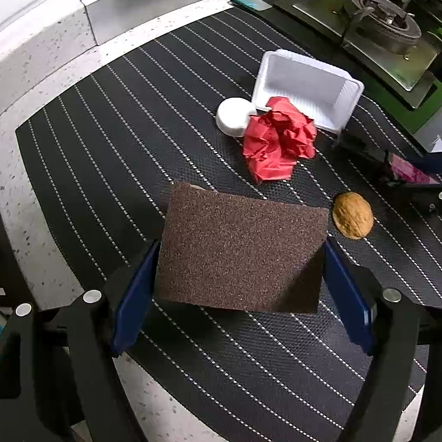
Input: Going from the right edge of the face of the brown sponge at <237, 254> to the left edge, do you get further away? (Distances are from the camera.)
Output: no
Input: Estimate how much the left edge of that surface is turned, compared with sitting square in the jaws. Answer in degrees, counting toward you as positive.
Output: 9
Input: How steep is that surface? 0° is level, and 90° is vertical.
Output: 10 deg
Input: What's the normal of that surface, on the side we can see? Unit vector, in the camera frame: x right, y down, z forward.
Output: (0.09, -0.09, -0.99)
